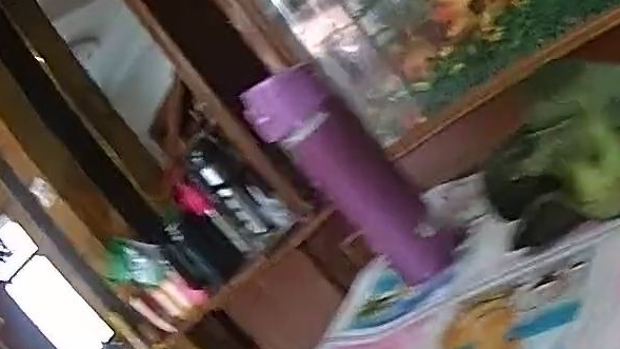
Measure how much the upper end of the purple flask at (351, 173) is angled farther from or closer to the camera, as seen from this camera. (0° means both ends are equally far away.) closer to the camera by 5°
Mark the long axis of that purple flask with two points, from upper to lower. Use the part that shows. (263, 76) and (443, 270)
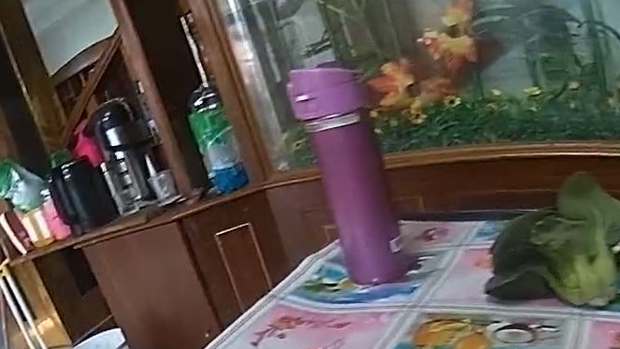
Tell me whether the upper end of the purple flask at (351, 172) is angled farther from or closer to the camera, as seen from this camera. closer to the camera
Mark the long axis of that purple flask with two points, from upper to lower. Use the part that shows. (316, 64) and (382, 283)
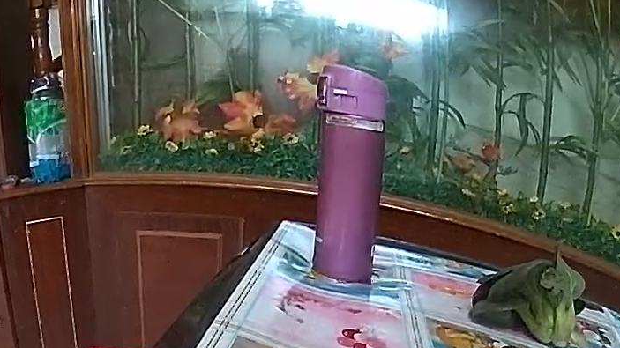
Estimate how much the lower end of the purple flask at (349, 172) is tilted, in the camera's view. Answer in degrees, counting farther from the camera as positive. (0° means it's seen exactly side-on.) 6
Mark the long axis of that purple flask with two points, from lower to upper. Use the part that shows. (343, 281) and (350, 66)
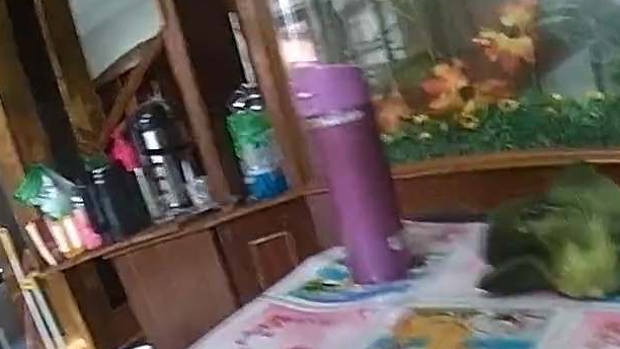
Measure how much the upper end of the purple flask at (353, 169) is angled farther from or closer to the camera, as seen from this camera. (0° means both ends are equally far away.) closer to the camera by 7°
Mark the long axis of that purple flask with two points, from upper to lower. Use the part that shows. (324, 57) and (382, 284)
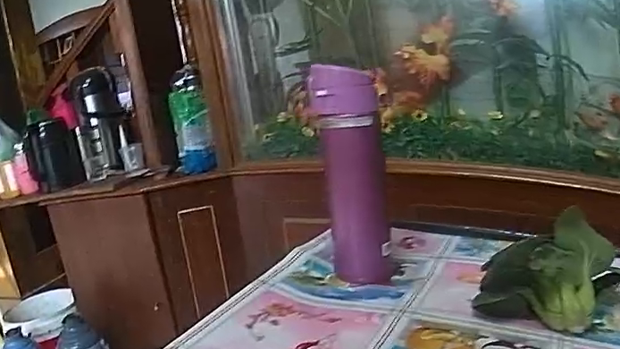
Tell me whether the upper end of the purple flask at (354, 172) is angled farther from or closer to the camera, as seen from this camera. closer to the camera
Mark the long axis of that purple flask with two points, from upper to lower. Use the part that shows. (342, 61) and (361, 284)
